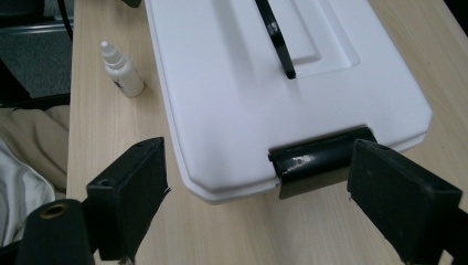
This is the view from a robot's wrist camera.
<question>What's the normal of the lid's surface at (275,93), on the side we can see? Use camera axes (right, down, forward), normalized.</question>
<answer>(0.07, -0.32, -0.94)</answer>
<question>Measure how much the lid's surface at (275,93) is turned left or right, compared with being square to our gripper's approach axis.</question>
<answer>right by 4°</answer>
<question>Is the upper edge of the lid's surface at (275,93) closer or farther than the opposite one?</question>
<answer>farther</answer>
